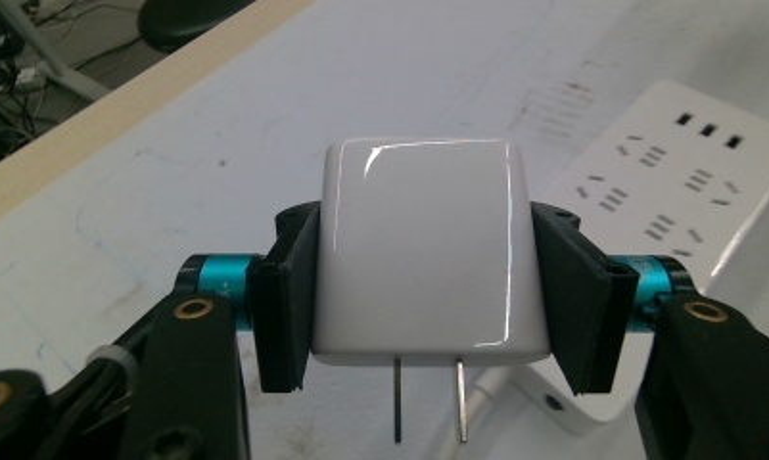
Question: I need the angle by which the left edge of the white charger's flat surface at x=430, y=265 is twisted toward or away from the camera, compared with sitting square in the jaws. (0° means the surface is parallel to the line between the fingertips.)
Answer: 4 degrees away

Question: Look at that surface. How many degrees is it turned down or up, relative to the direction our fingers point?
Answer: 37 degrees up

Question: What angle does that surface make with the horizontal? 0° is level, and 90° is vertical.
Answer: 17 degrees

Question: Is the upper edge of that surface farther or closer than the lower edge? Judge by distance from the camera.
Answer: farther

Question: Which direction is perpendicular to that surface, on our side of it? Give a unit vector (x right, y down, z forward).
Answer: (-0.08, -0.32, -0.94)

